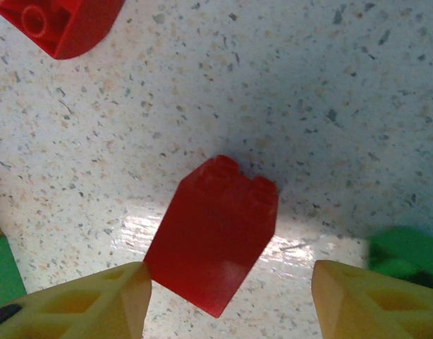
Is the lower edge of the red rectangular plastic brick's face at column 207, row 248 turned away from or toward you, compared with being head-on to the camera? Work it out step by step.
Normal (right, down, forward): (-0.23, 0.27, -0.93)
Result: away from me
